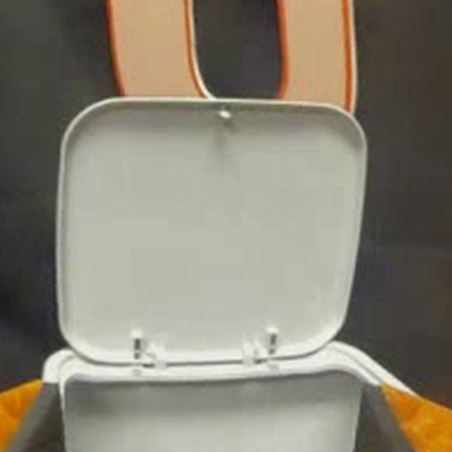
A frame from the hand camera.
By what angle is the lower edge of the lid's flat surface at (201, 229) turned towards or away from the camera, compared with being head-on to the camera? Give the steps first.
Normal (right, down, forward): x=0.20, y=0.30, z=-0.93
Result: 18 deg away
